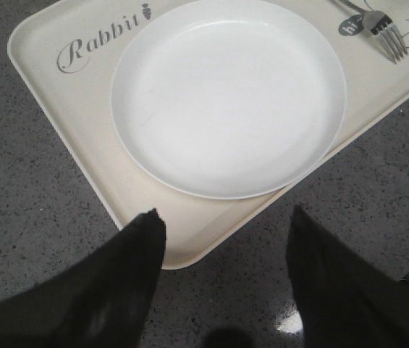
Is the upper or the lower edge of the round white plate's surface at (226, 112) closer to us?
The lower edge
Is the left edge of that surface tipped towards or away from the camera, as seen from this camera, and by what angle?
2° away from the camera
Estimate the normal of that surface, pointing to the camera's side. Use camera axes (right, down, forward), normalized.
x=-0.09, y=-0.34, z=-0.94
